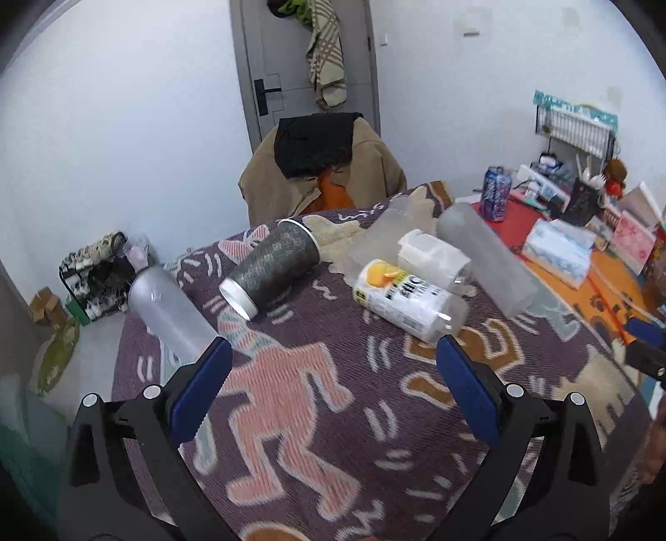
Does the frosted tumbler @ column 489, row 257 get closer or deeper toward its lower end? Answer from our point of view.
Closer.
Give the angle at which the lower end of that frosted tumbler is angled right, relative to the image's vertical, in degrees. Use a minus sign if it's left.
38
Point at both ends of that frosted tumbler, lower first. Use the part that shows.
column 526, row 309 and column 448, row 208
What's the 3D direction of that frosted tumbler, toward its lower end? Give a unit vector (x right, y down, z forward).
[0.30, 0.75, -0.59]
